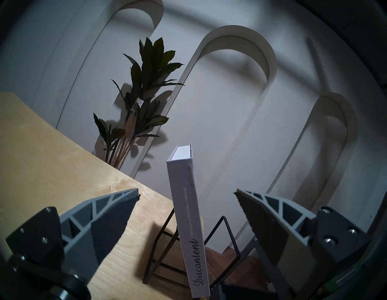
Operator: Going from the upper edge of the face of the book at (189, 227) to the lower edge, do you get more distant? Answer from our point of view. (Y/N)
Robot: Y
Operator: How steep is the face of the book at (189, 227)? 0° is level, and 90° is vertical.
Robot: 89 degrees
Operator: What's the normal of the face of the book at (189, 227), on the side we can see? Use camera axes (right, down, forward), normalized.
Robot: x=-0.01, y=0.15, z=-0.99
